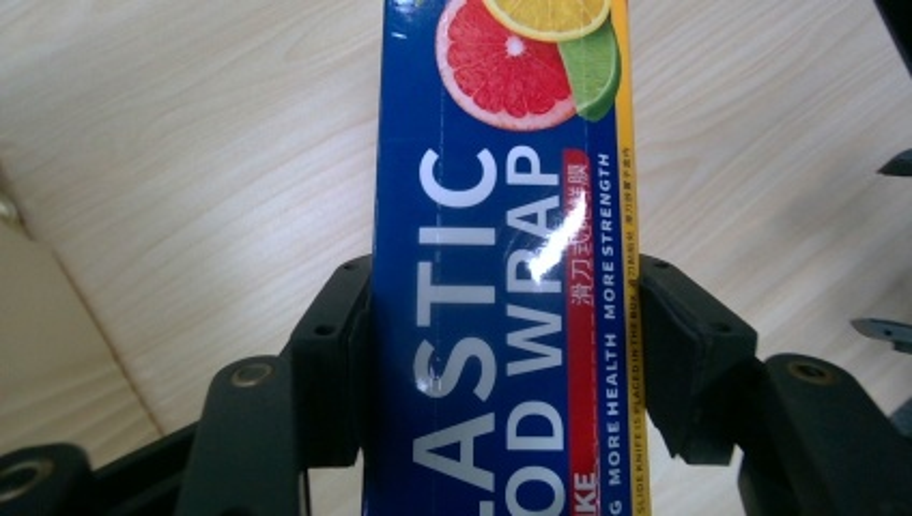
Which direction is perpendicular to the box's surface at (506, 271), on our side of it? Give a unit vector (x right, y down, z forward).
x=0.03, y=-0.17, z=-0.99
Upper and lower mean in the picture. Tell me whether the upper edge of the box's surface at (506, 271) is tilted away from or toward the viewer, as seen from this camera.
away
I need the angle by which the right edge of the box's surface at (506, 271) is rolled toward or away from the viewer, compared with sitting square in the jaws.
1 degree away
